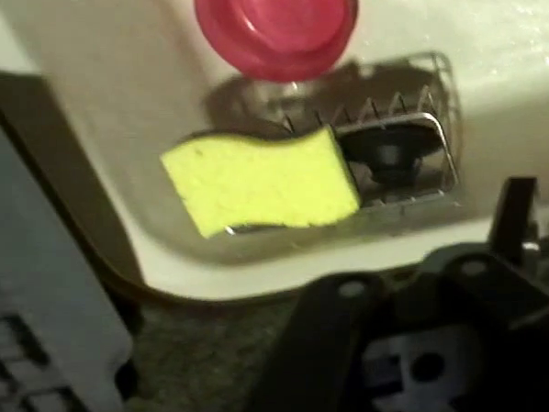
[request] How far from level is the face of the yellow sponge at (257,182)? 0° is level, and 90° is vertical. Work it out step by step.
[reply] Normal (right, down, forward): (-0.27, 0.50, -0.82)
Up: (-0.29, 0.51, -0.81)
Result: 1°.
